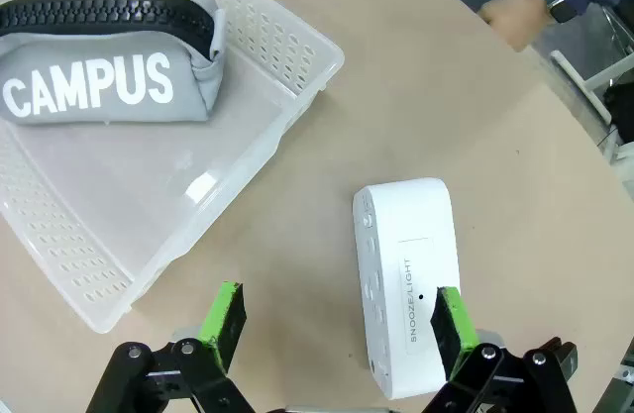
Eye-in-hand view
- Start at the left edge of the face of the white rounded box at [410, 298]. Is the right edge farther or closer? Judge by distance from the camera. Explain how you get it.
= Normal (right, down, forward): (0.08, -0.07, -0.99)
Result: farther
